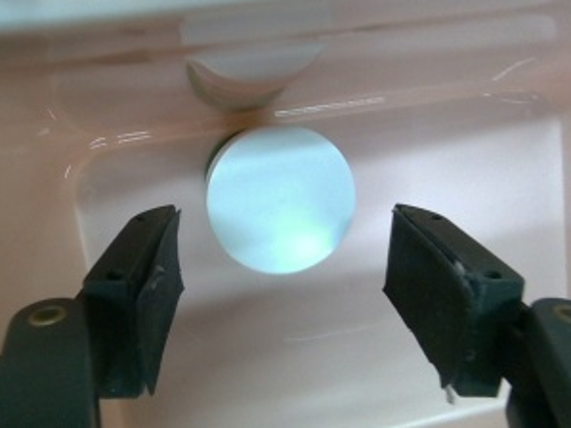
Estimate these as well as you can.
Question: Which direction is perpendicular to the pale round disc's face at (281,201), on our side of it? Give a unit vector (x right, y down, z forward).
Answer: x=0.19, y=0.15, z=-0.97

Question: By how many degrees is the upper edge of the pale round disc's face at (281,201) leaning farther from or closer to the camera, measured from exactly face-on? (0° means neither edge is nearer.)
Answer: 7 degrees closer to the camera

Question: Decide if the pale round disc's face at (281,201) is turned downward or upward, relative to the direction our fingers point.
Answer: upward

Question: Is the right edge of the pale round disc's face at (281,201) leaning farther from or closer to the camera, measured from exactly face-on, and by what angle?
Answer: 11 degrees farther from the camera

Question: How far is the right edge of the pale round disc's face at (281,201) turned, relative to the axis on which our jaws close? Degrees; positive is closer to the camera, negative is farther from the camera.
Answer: -6

